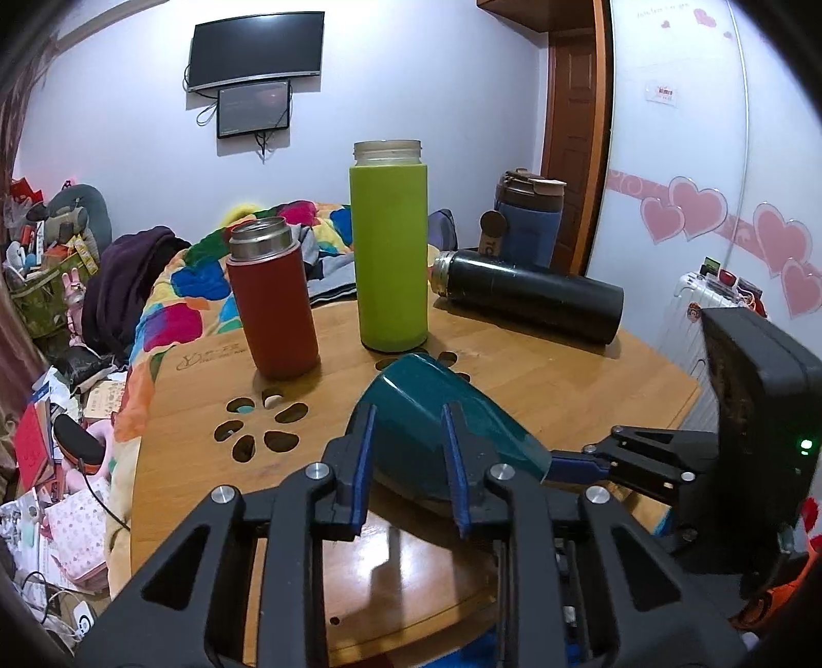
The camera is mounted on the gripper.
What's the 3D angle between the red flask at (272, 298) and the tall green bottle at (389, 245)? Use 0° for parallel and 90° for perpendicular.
2°
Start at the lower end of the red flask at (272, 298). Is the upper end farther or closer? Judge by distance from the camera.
Closer
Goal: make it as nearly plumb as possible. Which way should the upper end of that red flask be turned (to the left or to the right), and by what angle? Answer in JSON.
{"turn": "left", "degrees": 1}
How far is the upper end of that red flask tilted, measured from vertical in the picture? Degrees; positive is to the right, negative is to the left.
-11
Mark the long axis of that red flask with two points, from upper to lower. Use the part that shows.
(260, 219) and (290, 378)
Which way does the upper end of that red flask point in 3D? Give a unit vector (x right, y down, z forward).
x=0.00, y=-0.86, z=-0.51
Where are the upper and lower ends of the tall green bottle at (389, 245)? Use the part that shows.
(386, 140) and (394, 352)
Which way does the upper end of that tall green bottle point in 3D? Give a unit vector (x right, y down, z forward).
x=-0.02, y=-0.85, z=-0.53
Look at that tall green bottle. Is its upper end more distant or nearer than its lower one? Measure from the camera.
Nearer
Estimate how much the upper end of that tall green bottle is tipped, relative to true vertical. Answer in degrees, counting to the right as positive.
-1
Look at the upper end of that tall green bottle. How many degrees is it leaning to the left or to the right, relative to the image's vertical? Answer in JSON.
{"direction": "left", "degrees": 2}
